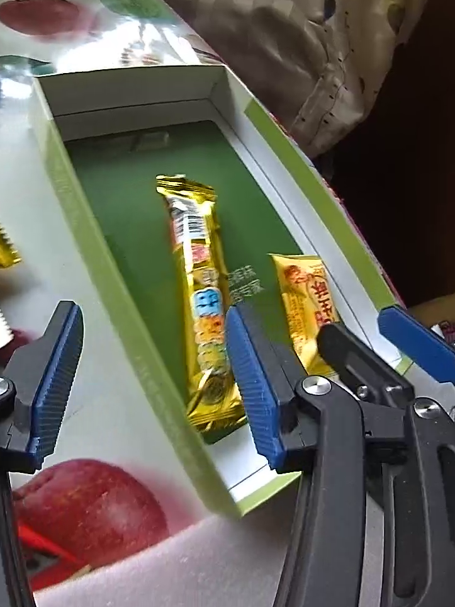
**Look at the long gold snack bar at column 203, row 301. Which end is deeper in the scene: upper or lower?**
Upper.

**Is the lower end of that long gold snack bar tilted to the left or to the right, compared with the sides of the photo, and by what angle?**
6° right.

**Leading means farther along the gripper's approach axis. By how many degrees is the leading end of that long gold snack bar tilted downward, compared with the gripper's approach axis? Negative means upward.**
-41

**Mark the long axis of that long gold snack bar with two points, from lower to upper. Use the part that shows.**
column 215, row 430 and column 189, row 171

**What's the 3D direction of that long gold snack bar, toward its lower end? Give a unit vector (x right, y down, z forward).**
x=0.13, y=0.94, z=-0.33

